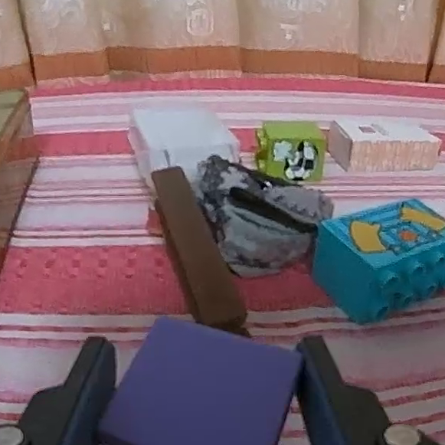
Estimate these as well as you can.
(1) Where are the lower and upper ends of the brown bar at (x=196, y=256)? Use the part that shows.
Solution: (x=232, y=342) and (x=161, y=170)
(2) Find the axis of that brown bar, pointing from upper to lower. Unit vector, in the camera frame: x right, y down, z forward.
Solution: [0.33, 0.66, -0.68]
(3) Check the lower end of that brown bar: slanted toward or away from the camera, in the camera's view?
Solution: toward
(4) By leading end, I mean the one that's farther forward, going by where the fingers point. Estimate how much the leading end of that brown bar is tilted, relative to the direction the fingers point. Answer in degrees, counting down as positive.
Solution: -29
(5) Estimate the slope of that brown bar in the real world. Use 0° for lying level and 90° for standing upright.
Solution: 10°
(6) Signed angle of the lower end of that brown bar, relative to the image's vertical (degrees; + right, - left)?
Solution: 23
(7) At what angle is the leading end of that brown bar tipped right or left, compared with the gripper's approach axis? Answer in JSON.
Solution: {"direction": "left", "degrees": 20}
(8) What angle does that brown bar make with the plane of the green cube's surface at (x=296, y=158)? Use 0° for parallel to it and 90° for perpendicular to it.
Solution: 69°
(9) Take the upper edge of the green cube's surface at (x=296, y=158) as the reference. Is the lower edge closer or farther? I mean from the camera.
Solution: farther
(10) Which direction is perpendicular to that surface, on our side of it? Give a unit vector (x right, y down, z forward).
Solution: [0.06, 0.49, -0.87]
